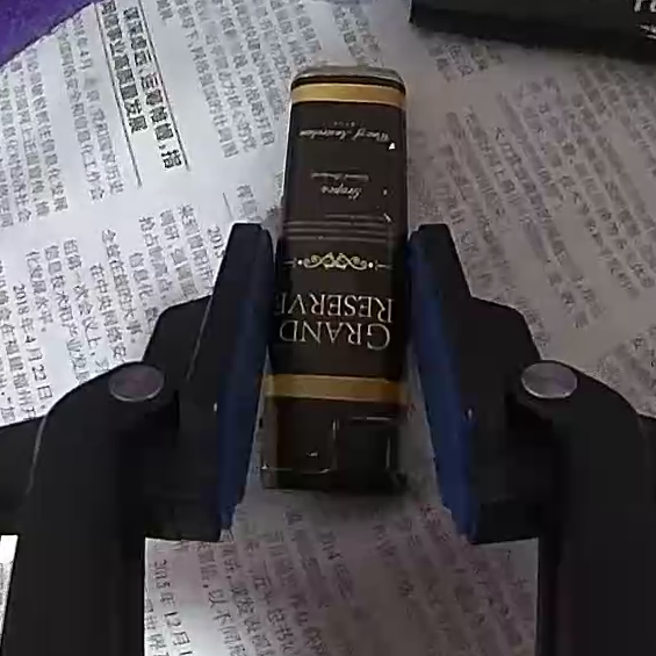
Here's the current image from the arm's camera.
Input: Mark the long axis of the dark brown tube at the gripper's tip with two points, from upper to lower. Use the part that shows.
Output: (347, 68) and (326, 490)
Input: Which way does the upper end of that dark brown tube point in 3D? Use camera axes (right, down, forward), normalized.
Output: x=0.05, y=-0.98, z=0.19
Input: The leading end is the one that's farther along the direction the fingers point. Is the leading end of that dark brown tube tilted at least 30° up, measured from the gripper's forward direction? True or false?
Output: True
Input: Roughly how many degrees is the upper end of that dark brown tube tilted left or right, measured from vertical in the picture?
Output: 3° right
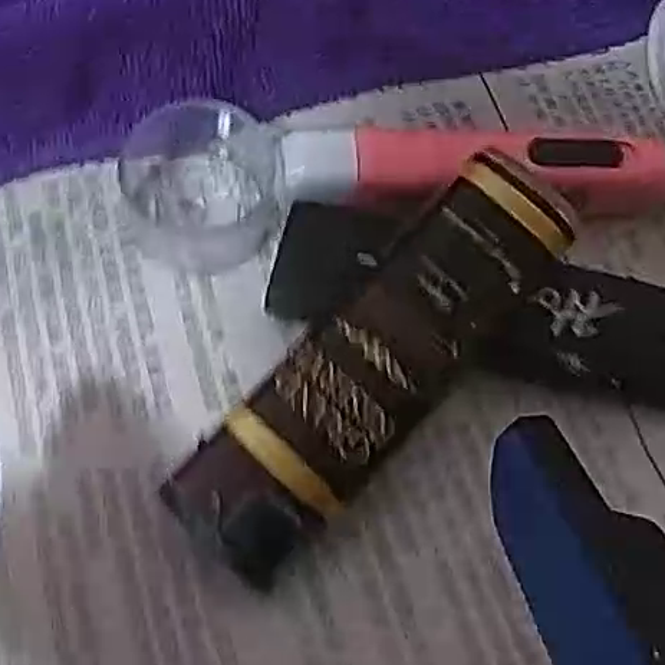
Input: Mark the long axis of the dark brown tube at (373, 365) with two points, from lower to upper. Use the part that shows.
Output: (206, 547) and (532, 175)
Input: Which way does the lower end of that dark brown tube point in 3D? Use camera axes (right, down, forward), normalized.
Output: x=-0.66, y=0.73, z=-0.19
